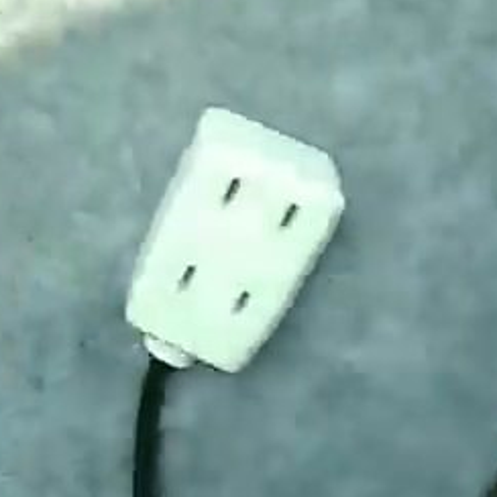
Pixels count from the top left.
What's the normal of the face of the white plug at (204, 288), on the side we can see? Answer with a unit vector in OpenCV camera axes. x=0.02, y=0.48, z=-0.88
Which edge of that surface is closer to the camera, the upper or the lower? Upper
